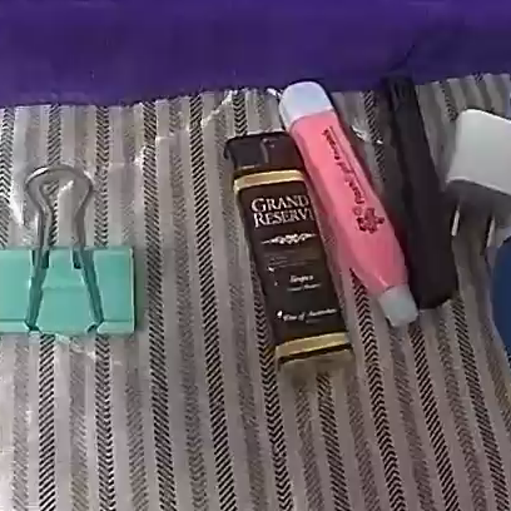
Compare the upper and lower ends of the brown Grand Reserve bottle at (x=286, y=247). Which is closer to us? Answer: Lower.
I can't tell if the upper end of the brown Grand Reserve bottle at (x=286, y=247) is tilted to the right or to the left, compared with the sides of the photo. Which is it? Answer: Left.
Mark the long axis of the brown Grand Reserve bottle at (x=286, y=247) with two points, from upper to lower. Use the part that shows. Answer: (x=258, y=130) and (x=314, y=364)
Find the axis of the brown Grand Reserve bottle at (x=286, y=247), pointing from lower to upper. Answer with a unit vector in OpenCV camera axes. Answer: x=-0.20, y=-0.92, z=0.34
